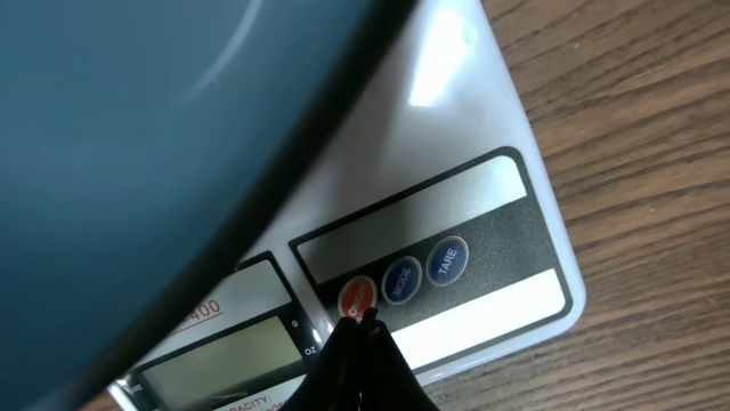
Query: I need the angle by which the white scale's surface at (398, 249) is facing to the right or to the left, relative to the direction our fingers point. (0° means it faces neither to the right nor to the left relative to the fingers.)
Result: 1 deg left
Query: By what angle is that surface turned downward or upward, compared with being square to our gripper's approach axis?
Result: 12 deg up
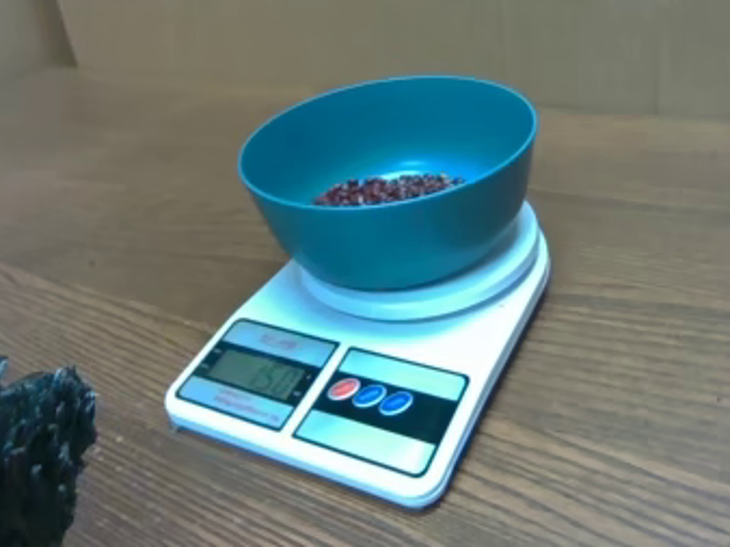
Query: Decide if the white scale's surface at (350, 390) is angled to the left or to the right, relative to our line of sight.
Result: Left
